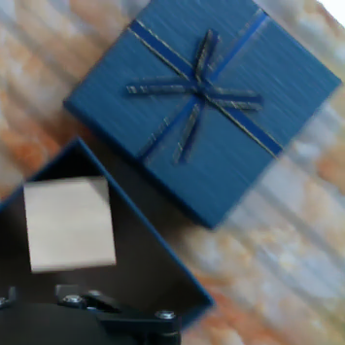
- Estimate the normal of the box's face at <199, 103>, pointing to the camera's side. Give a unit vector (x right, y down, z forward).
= x=0.28, y=0.00, z=-0.96
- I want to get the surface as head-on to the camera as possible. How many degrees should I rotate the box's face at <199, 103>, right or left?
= turn it left by 19°
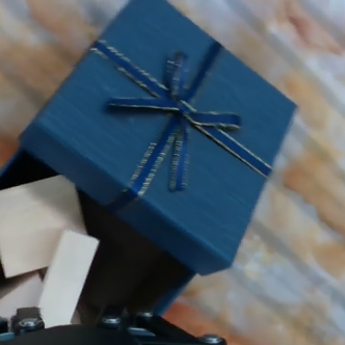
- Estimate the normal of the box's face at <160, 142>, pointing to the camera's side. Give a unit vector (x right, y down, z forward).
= x=0.50, y=-0.33, z=-0.80
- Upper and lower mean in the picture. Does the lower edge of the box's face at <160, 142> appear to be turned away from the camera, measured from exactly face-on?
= no
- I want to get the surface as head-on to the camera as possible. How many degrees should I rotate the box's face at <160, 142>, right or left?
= turn it left by 31°
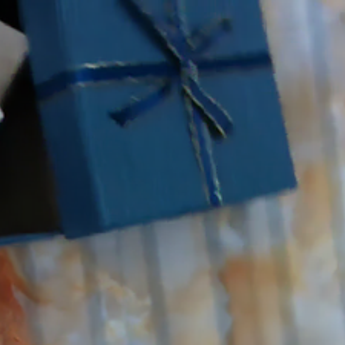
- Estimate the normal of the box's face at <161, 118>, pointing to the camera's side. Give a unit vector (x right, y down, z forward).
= x=0.66, y=-0.19, z=-0.73
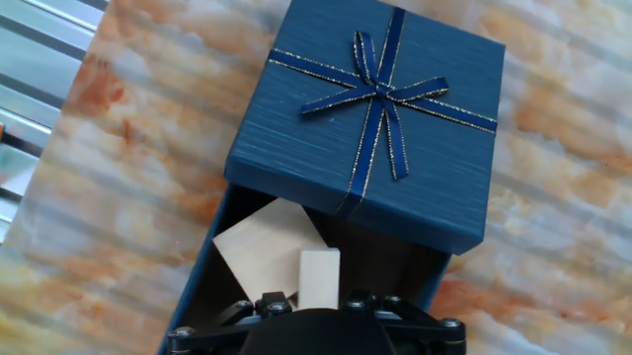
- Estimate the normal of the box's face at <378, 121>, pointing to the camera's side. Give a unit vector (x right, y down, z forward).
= x=0.16, y=-0.37, z=-0.91
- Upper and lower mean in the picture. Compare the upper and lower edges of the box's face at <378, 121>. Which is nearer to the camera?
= lower
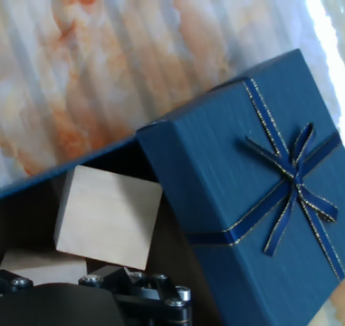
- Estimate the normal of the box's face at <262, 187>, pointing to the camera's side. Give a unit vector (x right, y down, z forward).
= x=0.66, y=-0.19, z=-0.73
